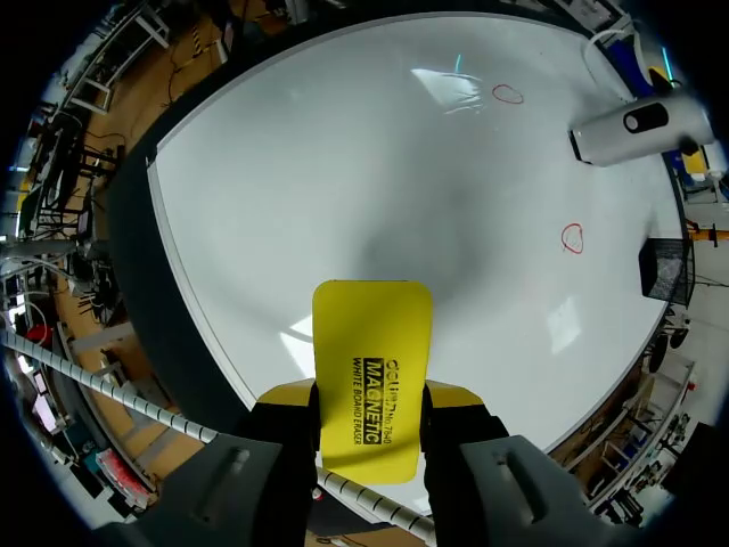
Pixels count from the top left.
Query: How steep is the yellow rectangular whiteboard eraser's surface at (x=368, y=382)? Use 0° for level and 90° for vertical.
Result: 6°
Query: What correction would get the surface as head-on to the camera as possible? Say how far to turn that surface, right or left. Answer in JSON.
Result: {"turn": "left", "degrees": 1}
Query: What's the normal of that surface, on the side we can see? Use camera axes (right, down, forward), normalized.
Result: x=-0.01, y=-0.03, z=-1.00
